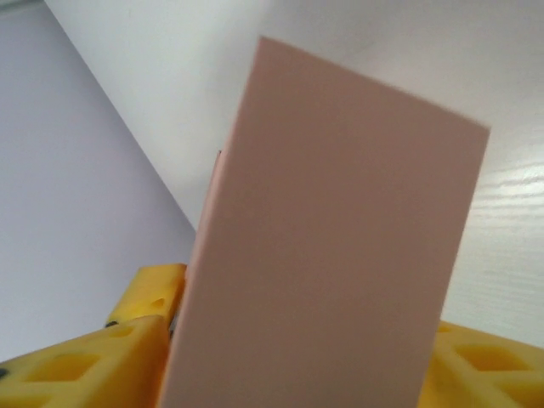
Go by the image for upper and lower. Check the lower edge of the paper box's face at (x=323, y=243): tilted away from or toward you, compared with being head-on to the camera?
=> Away from me.
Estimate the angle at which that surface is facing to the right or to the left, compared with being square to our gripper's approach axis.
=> 6 degrees to the right.
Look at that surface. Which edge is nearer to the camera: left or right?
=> The left edge.
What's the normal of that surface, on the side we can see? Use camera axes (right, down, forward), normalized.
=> [0.08, 0.09, -0.99]
